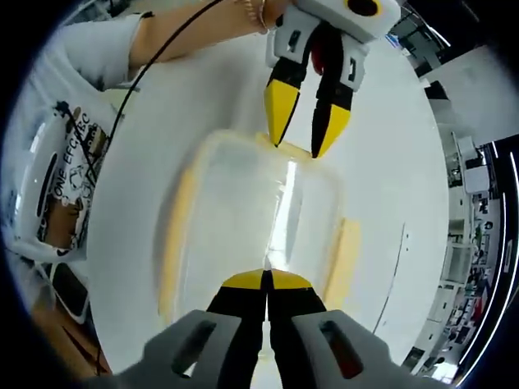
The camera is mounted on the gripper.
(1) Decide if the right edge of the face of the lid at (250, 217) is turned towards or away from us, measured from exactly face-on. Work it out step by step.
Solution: Normal (right, down, forward): [0.27, -0.12, -0.95]
Result: away
